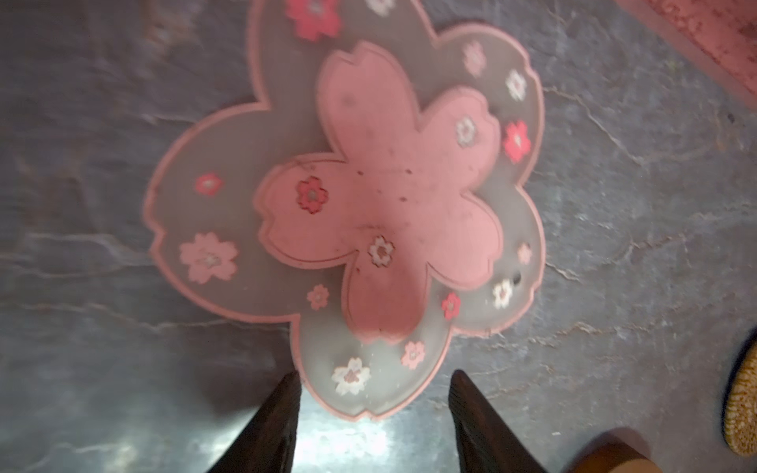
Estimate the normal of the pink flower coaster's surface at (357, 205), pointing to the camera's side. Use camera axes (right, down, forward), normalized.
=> x=0.34, y=0.11, z=-0.94
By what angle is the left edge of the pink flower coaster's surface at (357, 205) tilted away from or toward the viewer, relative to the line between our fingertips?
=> Toward by 19°
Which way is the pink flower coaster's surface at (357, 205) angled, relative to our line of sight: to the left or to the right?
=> Right
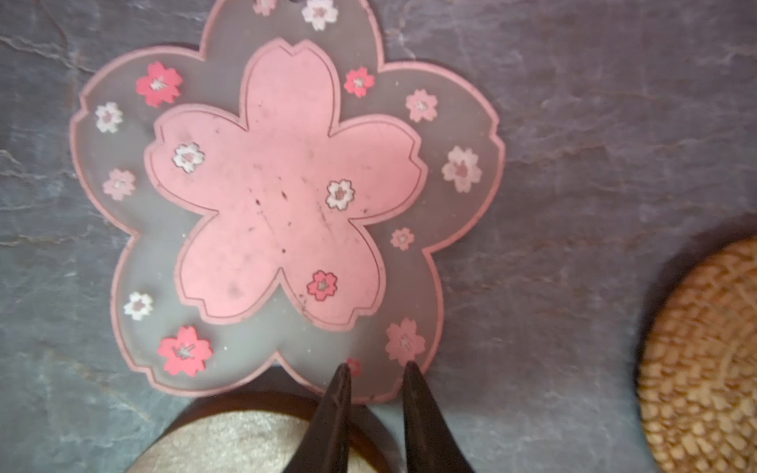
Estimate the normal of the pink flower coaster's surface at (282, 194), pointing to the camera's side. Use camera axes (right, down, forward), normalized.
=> x=0.04, y=0.01, z=-1.00
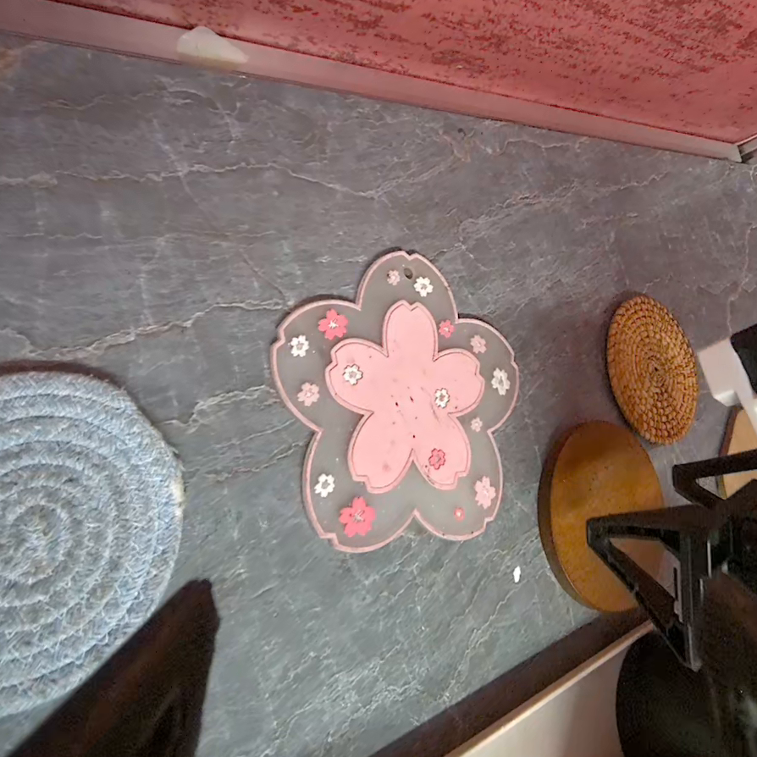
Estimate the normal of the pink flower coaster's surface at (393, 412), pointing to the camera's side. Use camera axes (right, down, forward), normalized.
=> x=0.45, y=-0.15, z=-0.88
